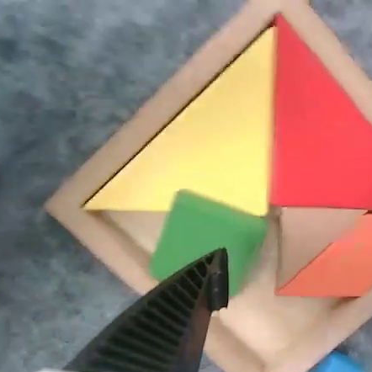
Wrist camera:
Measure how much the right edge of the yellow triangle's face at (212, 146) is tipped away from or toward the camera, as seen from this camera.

3° toward

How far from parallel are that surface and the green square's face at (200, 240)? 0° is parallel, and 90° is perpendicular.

10°

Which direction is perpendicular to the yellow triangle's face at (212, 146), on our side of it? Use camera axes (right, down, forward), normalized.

[-0.12, 0.14, -0.98]

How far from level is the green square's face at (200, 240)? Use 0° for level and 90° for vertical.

11°

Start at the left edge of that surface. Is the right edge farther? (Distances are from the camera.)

no

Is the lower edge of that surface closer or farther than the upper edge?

farther

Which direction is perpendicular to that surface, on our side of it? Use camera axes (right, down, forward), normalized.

[-0.29, 0.17, -0.94]

